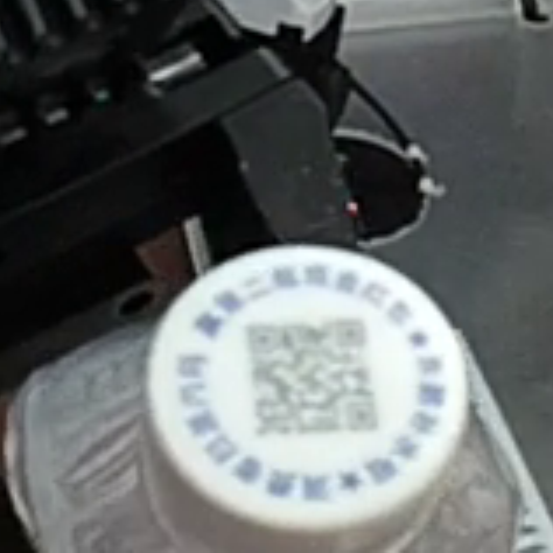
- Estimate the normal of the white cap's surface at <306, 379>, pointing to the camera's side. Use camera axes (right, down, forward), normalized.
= (0.10, -0.42, -0.90)
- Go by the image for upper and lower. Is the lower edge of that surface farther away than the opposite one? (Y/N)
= N
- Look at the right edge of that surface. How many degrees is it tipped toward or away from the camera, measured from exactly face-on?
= away from the camera by 7°
